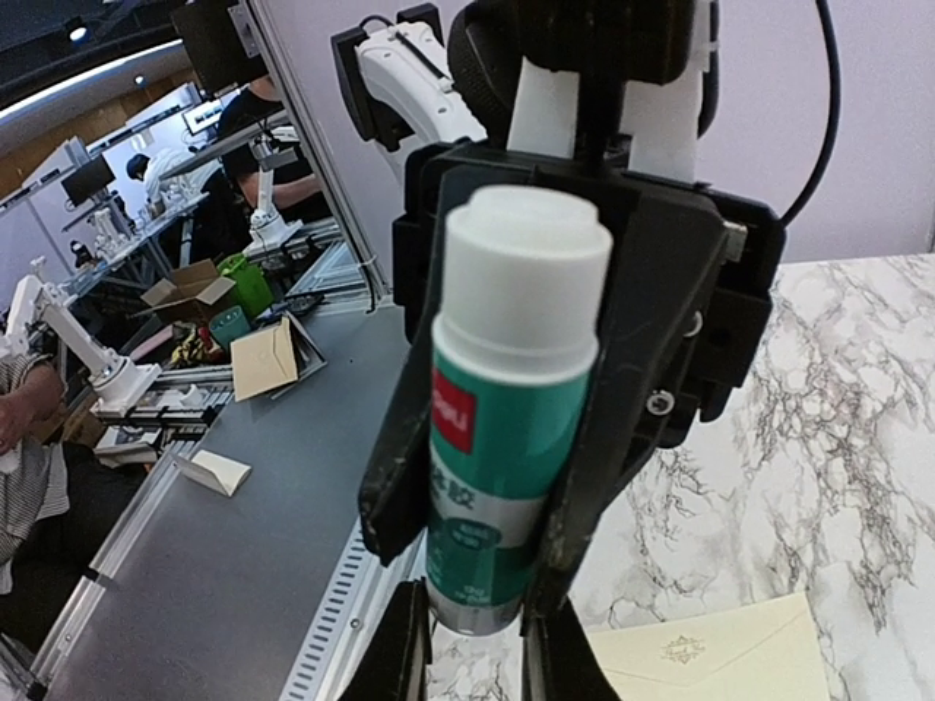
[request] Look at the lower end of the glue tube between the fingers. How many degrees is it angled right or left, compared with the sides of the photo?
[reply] Left by 9 degrees.
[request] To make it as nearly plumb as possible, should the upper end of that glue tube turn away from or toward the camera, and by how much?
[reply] 0 degrees.
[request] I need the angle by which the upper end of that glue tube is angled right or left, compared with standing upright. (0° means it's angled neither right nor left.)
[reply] Right by 23 degrees.
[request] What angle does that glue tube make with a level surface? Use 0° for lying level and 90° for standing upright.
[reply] 67 degrees.
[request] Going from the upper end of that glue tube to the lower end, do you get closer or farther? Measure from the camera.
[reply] Farther.
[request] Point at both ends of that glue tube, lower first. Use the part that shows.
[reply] [465, 634] and [533, 187]
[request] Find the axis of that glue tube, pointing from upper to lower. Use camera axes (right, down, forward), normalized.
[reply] (-0.08, 0.86, 0.50)
